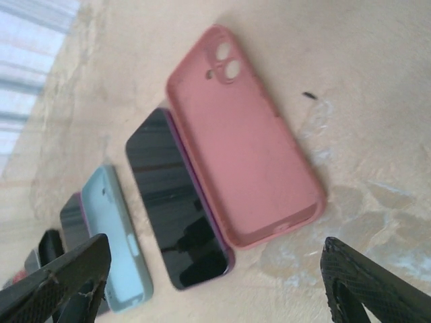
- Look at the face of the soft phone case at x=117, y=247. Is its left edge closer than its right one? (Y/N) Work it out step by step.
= Normal (right, down, forward): x=-0.63, y=0.01, z=-0.77
Result: N
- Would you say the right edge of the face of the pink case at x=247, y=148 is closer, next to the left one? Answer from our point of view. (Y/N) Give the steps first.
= Normal (right, down, forward): x=-0.63, y=0.00, z=-0.77
Result: Y
